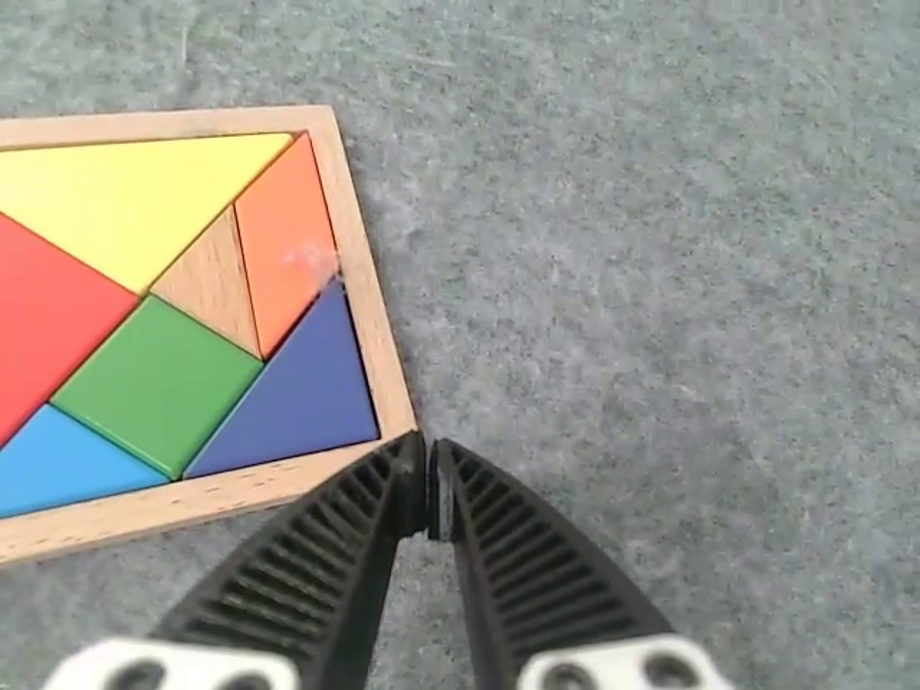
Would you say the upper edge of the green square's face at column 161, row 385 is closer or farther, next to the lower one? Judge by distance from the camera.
farther
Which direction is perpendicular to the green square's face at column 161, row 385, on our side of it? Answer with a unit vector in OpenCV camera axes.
(0.24, -0.42, -0.87)
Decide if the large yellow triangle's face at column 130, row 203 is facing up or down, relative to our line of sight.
up
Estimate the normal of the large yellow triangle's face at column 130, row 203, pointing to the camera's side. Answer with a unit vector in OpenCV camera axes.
(0.23, -0.44, -0.87)
